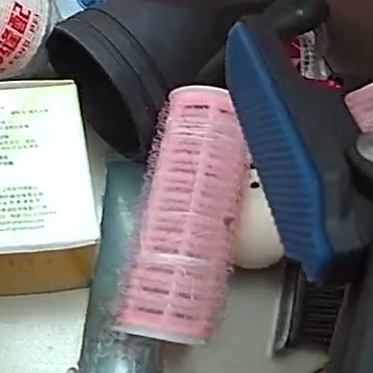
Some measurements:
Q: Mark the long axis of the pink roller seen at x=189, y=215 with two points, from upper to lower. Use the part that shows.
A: x=210, y=87 and x=163, y=340
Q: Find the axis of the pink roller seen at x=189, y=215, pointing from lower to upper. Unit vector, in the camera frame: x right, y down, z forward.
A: (0.15, -0.96, 0.25)
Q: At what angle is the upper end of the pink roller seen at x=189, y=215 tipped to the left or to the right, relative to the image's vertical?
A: 10° to the right
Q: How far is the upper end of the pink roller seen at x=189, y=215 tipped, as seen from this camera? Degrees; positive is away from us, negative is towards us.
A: 13
